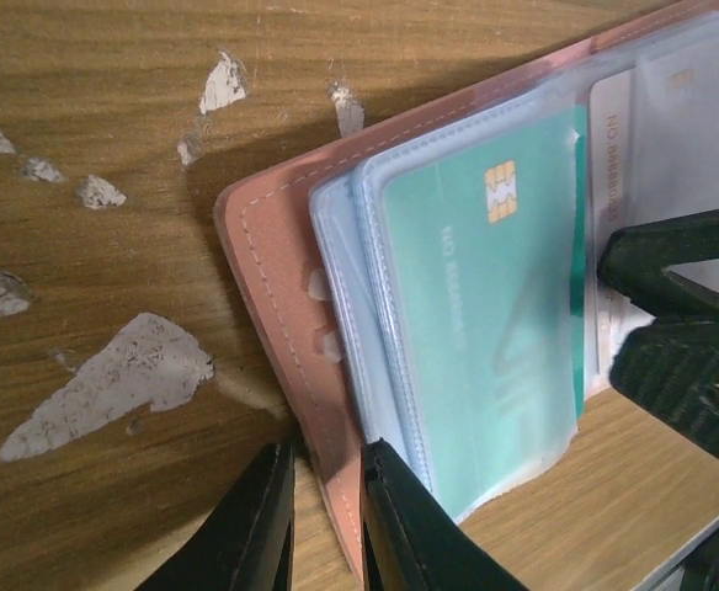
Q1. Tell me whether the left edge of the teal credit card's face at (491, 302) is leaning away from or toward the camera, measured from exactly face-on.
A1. Toward

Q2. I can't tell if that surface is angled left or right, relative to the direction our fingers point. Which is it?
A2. Right

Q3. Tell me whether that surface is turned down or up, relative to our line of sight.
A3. Down

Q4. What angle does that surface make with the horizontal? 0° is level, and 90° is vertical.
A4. 1°

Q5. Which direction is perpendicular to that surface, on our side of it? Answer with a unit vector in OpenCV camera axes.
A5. [0.56, 0.27, -0.79]

